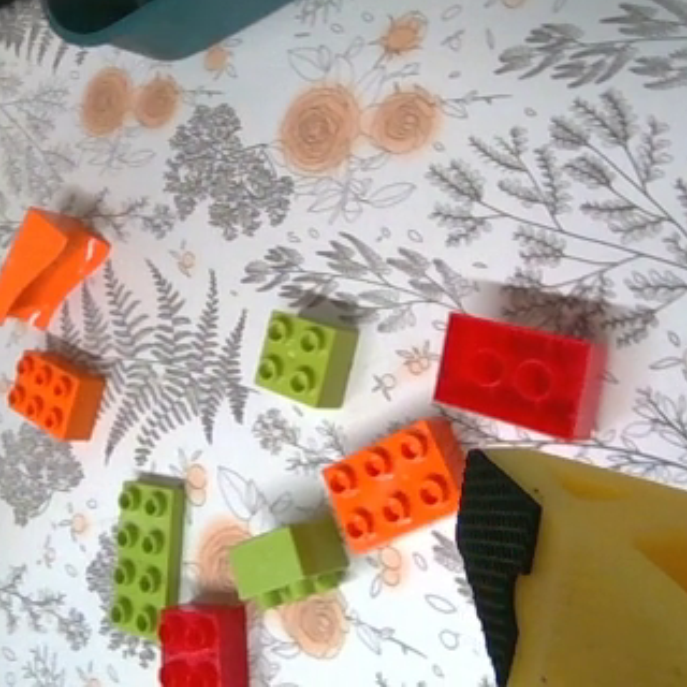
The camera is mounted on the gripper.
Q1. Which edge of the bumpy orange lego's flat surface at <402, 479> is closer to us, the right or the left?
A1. right

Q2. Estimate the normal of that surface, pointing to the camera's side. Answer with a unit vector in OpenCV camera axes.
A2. x=-0.50, y=-0.06, z=-0.87

